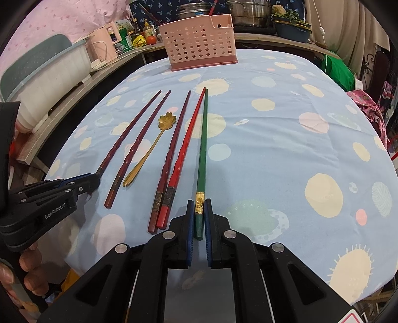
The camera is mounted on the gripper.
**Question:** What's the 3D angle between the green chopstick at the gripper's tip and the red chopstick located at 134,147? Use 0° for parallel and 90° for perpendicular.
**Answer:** 8 degrees.

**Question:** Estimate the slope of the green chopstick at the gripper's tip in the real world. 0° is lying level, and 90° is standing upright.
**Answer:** 2 degrees.

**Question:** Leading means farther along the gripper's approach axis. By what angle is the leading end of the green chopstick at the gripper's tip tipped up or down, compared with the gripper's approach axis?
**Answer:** Up by 39 degrees.

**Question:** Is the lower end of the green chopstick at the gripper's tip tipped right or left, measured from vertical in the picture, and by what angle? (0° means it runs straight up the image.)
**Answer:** Left by 3 degrees.

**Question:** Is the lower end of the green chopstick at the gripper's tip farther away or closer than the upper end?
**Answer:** Closer.

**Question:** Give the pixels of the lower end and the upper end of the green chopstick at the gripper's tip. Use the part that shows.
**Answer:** 197,240 and 206,88

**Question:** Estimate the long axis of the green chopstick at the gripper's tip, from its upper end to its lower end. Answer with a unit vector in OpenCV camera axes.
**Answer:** x=-0.06, y=0.78, z=-0.62

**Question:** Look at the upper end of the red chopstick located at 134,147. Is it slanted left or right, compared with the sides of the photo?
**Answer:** Right.

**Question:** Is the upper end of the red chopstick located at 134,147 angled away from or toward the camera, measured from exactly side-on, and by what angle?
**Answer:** Away from the camera by 39 degrees.

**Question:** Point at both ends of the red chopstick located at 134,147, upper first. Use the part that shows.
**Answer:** 170,90 and 106,207

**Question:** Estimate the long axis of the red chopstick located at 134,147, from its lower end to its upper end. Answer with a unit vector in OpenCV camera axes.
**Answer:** x=0.18, y=-0.79, z=0.58

